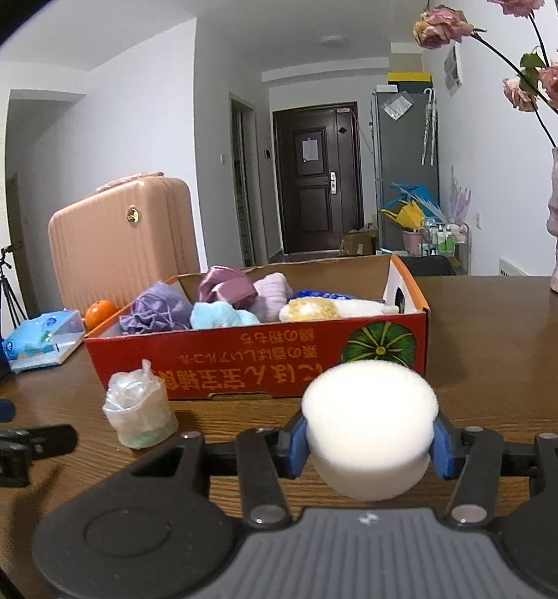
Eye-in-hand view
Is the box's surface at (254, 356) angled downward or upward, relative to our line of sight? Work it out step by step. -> Normal (right, down, forward): (-0.18, 0.36, -0.91)
Result: down
